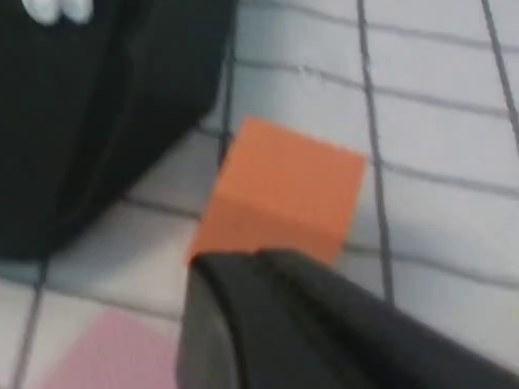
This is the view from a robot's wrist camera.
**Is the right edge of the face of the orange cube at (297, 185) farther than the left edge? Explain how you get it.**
Normal (right, down, forward): [0.26, -0.65, -0.71]
Result: Yes.

